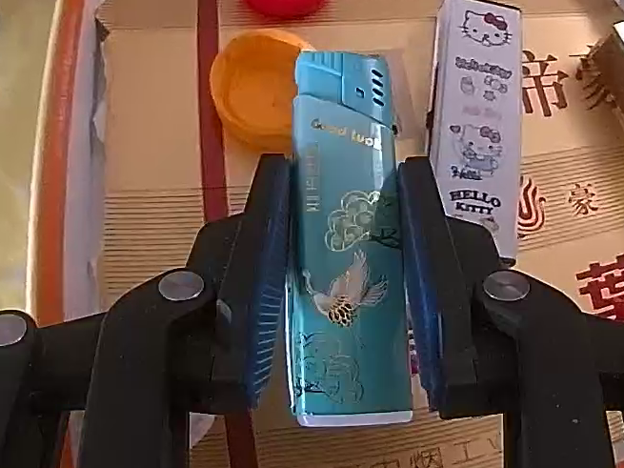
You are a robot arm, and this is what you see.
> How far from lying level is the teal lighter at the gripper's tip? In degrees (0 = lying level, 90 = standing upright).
3 deg
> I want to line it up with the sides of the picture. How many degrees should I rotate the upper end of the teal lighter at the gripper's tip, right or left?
0 deg
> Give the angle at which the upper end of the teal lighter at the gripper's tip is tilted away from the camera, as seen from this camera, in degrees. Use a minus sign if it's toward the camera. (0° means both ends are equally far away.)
15
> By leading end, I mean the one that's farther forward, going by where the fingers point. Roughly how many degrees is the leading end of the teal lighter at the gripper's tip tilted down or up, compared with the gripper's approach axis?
40 deg up
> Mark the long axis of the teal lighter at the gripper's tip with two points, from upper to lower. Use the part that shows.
(348, 52) and (346, 425)
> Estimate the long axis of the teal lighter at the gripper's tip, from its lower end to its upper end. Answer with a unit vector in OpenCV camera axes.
[0.03, -0.97, 0.24]
